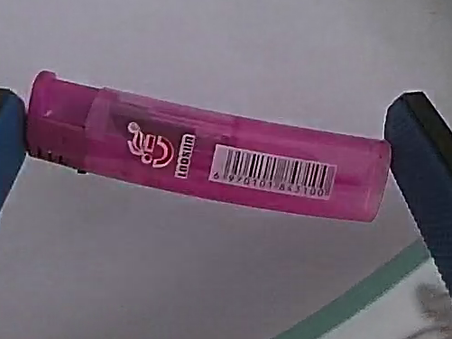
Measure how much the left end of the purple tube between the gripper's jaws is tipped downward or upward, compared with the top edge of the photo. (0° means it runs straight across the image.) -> 12° up
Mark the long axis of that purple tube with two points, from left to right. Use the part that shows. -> (26, 108) and (385, 185)
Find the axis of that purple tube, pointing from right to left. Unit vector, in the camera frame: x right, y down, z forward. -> (-0.98, -0.21, -0.03)
